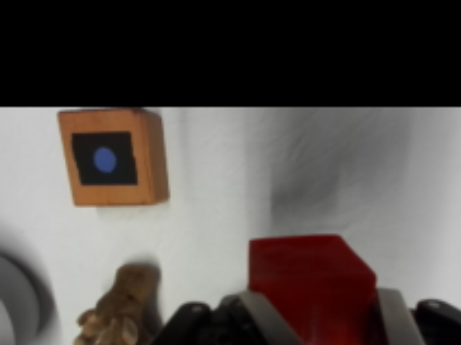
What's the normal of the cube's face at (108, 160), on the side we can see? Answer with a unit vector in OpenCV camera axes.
x=-0.17, y=-0.01, z=-0.99
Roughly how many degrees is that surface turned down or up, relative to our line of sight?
0 deg
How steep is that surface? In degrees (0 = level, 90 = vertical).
2 deg
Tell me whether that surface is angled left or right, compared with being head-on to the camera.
Left
